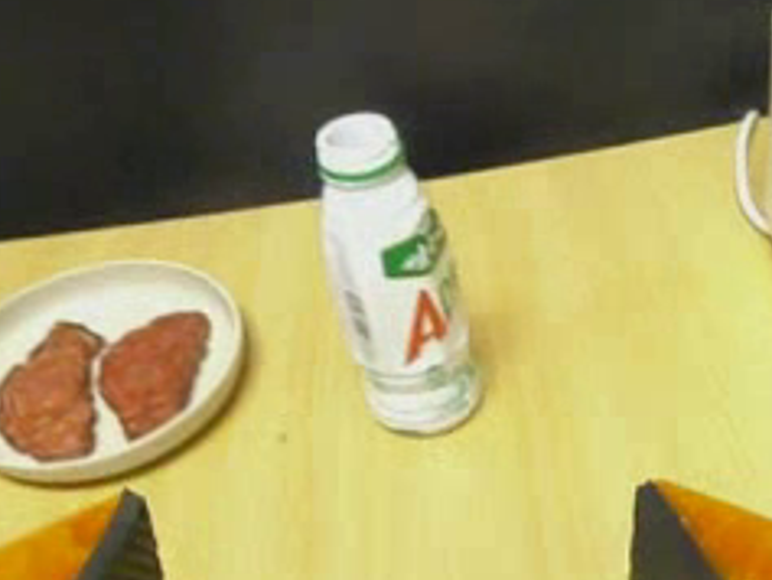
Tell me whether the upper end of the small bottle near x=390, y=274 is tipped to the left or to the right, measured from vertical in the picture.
Left

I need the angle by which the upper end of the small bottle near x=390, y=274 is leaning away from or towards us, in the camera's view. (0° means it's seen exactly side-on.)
Towards by 31 deg

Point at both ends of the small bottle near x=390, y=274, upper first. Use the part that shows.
x=347, y=114 and x=433, y=433

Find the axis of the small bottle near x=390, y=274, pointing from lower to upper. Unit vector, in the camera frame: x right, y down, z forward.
[-0.20, -0.84, -0.51]

